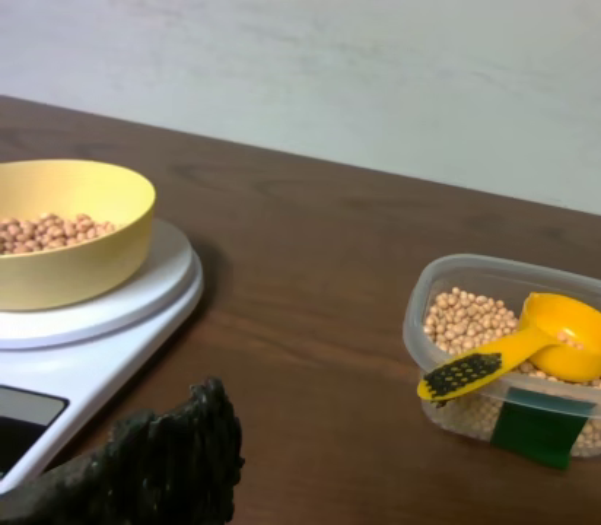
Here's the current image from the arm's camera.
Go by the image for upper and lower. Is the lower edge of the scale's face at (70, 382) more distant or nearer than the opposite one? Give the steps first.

Normal (right, down, forward): [0.00, -0.79, -0.62]
Result: Nearer

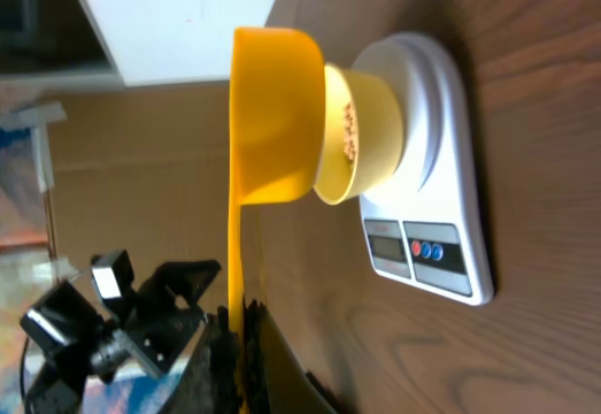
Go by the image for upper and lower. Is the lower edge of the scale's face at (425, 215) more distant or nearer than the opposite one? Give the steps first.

Normal (right, down, forward): [-0.92, 0.24, -0.30]
Result: More distant

